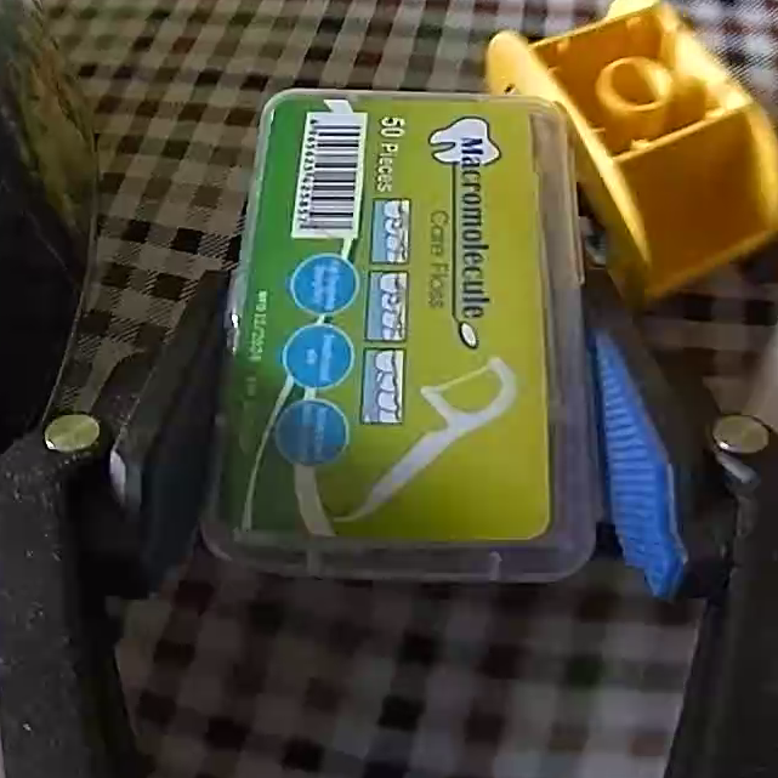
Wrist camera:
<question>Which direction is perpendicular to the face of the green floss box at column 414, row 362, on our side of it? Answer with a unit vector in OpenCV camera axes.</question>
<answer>(-0.06, -0.23, -0.97)</answer>
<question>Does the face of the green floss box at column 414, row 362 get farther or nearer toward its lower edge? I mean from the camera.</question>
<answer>nearer</answer>
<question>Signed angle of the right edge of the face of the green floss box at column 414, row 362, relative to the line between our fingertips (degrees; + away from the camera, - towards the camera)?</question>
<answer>-3</answer>
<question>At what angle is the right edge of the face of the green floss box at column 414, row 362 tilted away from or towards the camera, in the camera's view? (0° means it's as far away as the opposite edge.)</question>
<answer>2° towards</answer>
